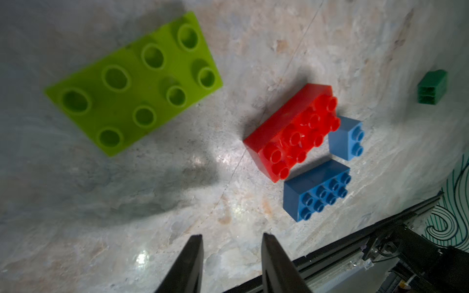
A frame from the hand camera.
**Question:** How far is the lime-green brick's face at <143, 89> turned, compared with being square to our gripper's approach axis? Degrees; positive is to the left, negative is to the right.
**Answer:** -24

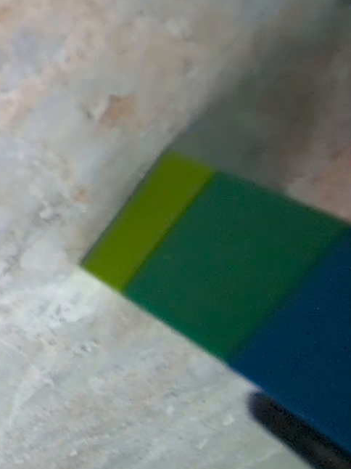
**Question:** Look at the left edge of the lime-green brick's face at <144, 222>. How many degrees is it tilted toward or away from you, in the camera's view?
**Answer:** 4° toward.

